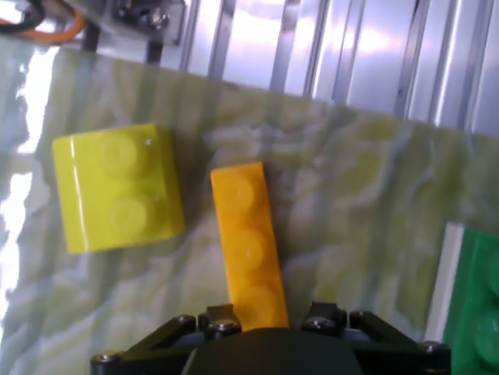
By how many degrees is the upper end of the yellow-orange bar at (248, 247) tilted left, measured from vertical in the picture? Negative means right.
11
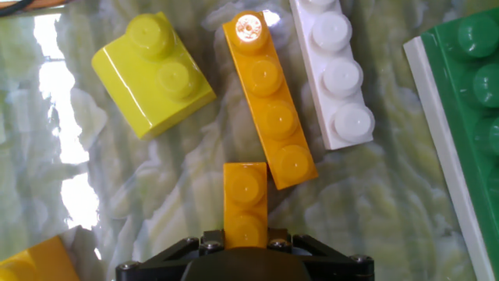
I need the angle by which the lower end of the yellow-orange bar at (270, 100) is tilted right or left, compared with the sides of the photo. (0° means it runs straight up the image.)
right by 18°
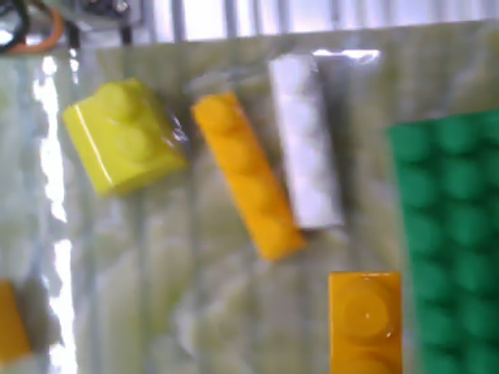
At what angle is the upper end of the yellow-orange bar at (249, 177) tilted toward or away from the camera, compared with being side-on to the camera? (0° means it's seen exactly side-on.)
away from the camera by 7°
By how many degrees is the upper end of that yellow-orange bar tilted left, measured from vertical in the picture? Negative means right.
26
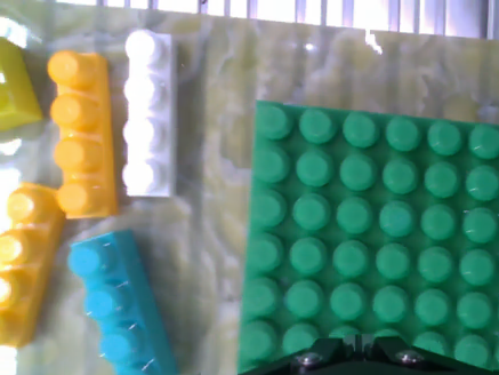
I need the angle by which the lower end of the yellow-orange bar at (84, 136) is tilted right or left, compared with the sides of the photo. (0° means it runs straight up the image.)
right by 4°
